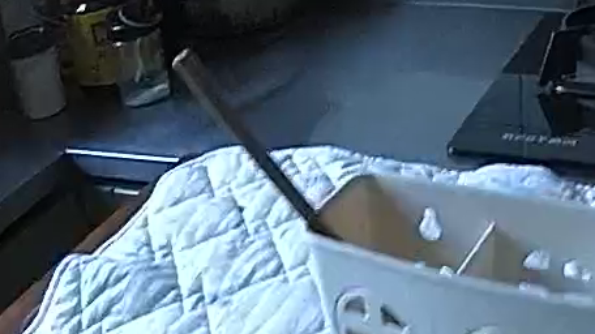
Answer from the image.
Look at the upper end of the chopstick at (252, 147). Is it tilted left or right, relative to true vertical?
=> left
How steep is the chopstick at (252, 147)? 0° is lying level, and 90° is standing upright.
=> 64 deg
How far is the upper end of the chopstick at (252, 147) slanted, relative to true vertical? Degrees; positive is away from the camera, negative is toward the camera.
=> 1
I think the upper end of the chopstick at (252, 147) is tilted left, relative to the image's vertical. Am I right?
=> yes
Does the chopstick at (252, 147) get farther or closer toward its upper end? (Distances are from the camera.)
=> closer
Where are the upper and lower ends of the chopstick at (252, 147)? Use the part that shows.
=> (176, 55) and (329, 238)
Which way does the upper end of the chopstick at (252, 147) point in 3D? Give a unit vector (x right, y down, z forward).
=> (-0.59, -0.70, -0.41)
